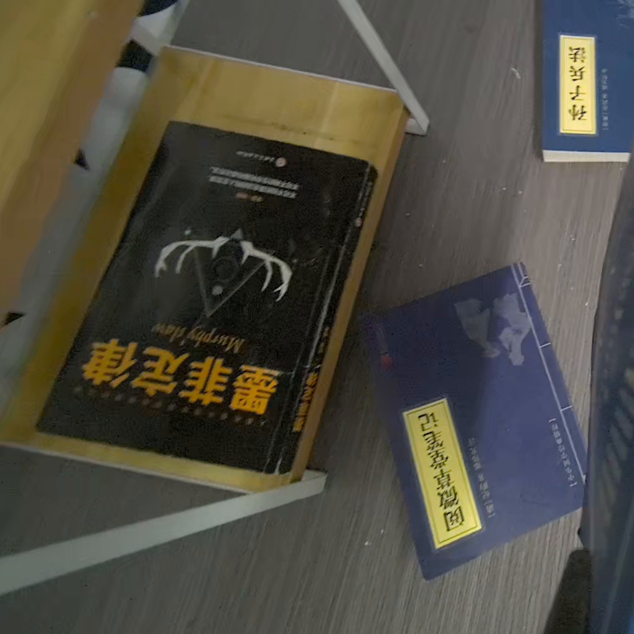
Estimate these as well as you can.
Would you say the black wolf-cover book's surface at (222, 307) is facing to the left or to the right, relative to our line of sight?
Left.
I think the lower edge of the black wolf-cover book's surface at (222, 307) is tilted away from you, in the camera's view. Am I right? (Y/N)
N
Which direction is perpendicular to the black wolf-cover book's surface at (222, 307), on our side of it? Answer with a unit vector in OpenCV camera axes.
x=-0.51, y=-0.22, z=-0.83
